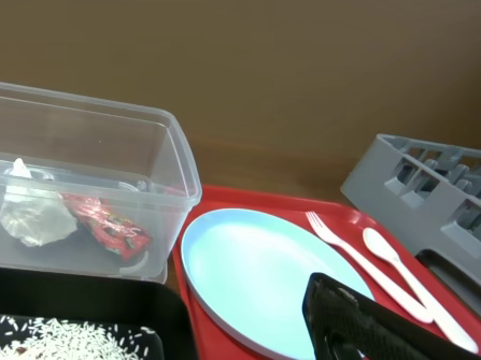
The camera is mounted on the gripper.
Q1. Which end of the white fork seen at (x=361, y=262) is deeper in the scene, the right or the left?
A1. The left end

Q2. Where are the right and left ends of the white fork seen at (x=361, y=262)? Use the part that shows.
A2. (x=432, y=321) and (x=305, y=214)

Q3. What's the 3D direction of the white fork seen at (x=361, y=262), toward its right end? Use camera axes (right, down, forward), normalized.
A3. x=0.53, y=0.51, z=-0.67

